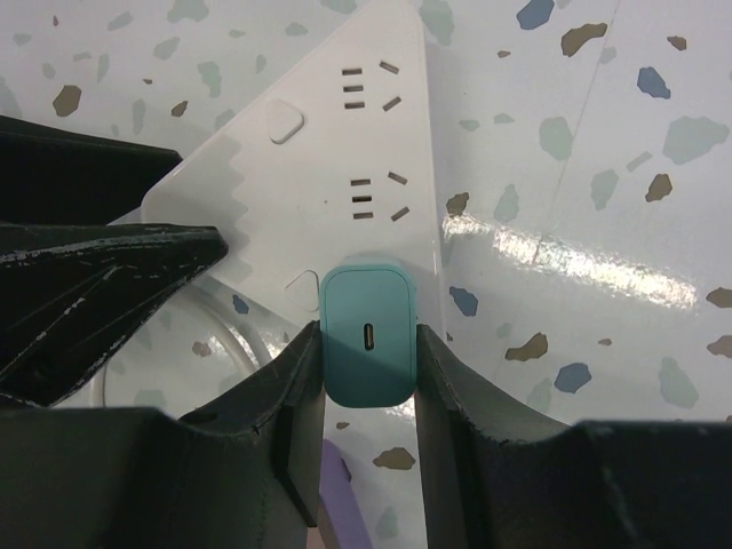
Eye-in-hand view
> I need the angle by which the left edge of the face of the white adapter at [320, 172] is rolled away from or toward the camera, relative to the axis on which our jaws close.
2° away
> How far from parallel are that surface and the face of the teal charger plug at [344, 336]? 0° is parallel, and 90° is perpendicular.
5°
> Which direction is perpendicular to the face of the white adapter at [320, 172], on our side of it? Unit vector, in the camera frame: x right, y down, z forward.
(-0.06, 0.03, -1.00)
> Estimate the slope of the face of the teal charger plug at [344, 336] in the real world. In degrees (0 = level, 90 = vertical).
10°
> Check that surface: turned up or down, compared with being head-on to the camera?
down
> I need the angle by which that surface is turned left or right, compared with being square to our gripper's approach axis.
2° left
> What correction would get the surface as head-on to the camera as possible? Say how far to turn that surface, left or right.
turn it 6° right
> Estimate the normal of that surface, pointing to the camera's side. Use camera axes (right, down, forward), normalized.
(-0.05, 0.12, -0.99)
